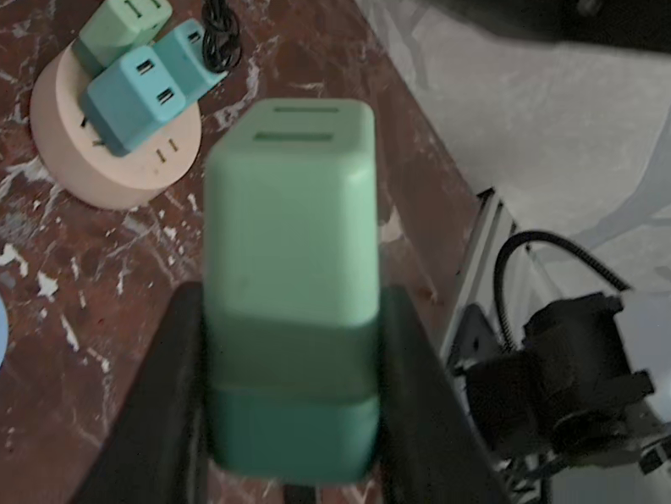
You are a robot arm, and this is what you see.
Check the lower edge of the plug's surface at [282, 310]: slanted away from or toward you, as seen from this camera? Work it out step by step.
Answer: Normal (right, down, forward): x=-0.05, y=0.31, z=-0.95
Result: Away
